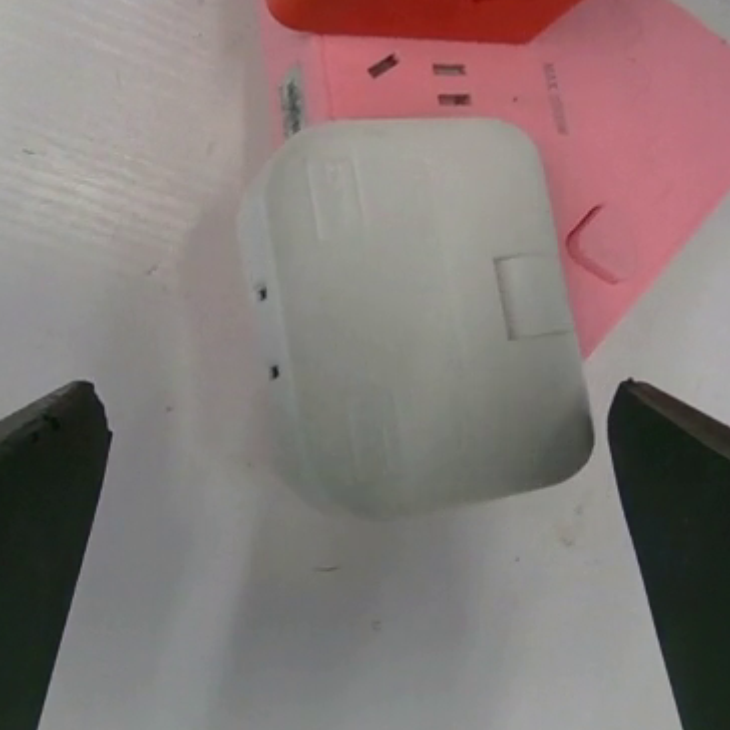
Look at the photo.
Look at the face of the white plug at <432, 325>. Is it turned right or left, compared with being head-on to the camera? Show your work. Normal (right, down, forward): x=0.37, y=-0.08, z=-0.93
Result: right
